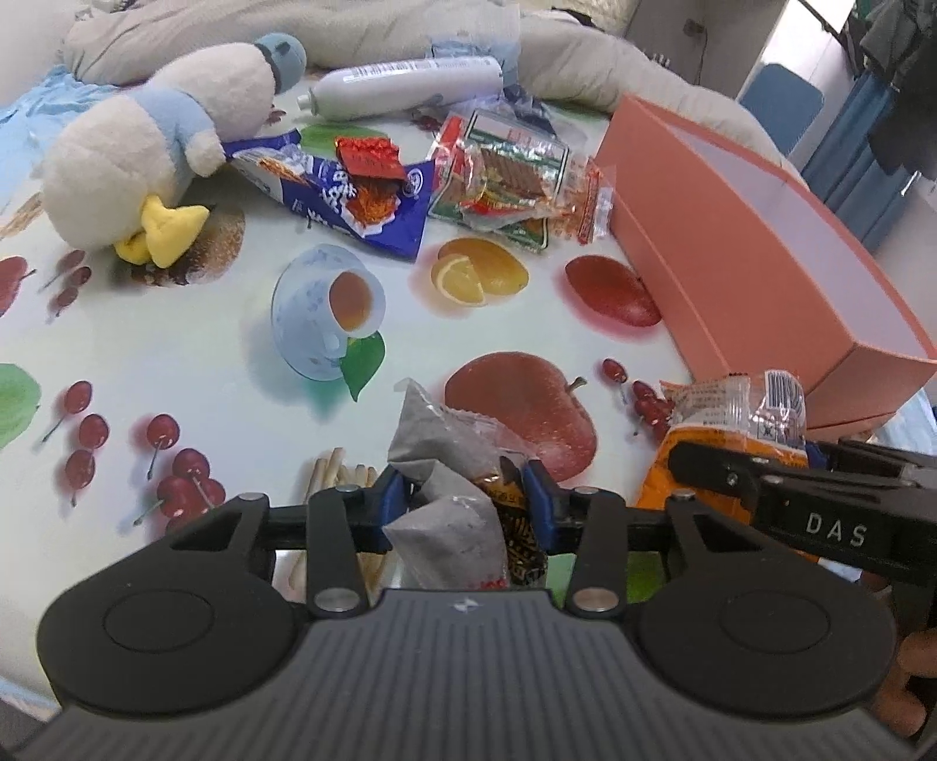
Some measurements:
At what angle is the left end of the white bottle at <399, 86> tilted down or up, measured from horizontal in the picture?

Down by 8°.

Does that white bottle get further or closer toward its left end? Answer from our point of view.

Closer.

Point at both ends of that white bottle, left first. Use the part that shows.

<298, 105> and <502, 77>

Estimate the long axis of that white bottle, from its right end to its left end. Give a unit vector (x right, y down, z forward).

[-0.89, 0.34, -0.30]

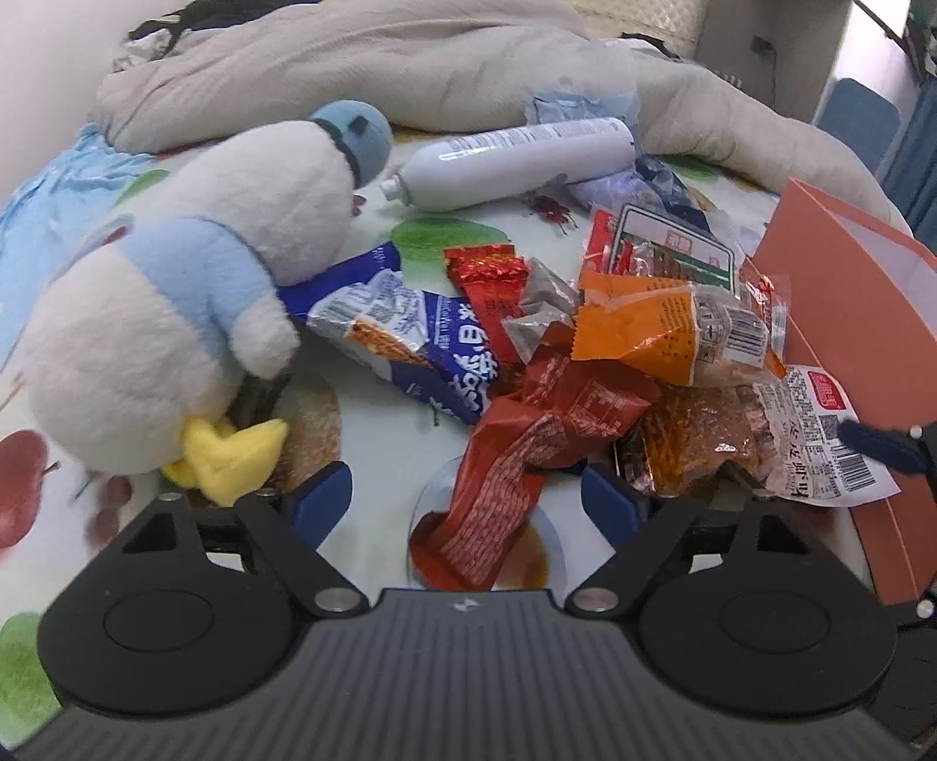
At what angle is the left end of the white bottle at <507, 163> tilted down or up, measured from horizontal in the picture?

Down by 12°.

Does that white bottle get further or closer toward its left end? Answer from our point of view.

Closer.

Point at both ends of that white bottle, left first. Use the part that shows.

<382, 194> and <633, 142>

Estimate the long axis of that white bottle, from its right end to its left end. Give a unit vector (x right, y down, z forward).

[-0.93, 0.34, -0.16]

